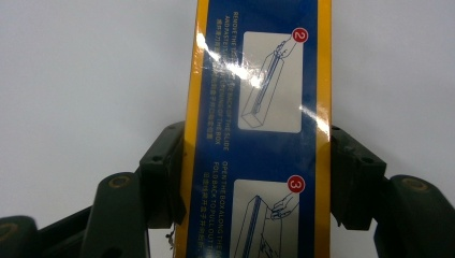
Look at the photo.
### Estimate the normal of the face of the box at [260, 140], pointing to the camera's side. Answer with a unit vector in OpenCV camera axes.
(-0.02, -0.12, -0.99)

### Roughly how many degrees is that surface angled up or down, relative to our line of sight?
up by 4°

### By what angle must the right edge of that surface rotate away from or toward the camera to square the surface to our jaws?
turn it away from the camera by 2°

